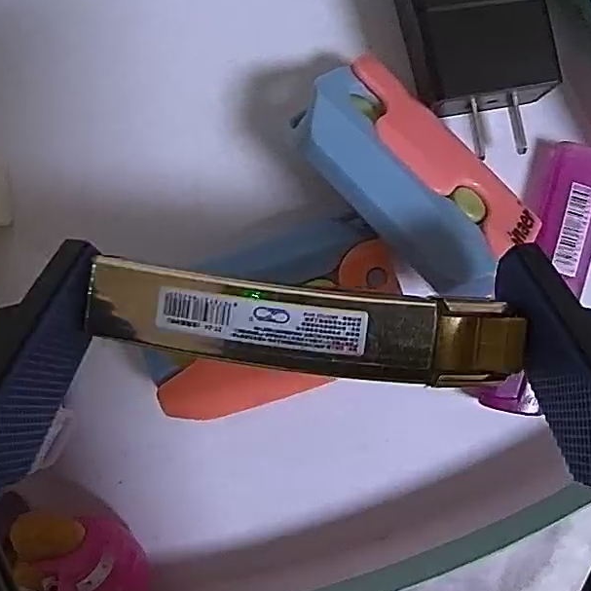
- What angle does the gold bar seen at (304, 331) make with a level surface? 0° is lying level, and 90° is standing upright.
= 2 degrees
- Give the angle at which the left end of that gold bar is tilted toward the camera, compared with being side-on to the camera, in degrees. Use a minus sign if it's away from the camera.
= -4
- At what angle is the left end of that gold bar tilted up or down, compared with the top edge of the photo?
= up by 8 degrees
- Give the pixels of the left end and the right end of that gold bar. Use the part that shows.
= (88, 290) and (524, 349)
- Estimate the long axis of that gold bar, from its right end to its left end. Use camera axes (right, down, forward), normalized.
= x=-0.99, y=-0.14, z=0.08
